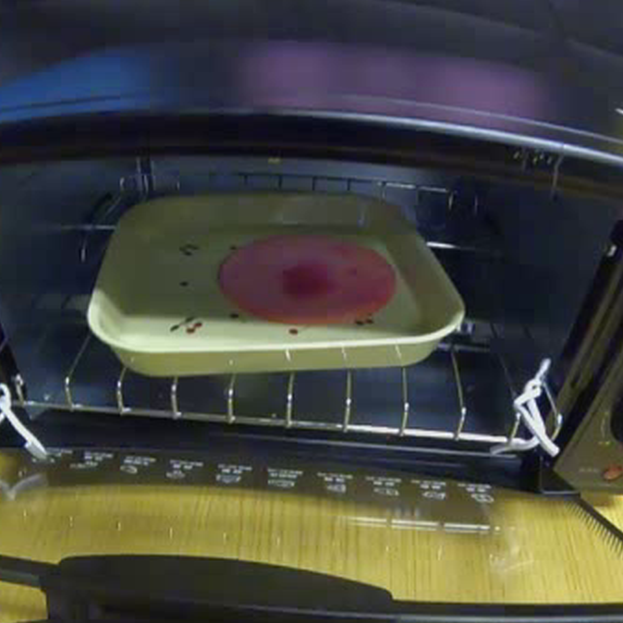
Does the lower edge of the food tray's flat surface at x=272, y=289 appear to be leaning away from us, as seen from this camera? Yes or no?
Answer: no
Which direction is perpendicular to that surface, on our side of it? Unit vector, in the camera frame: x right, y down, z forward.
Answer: (0.03, -0.77, -0.64)
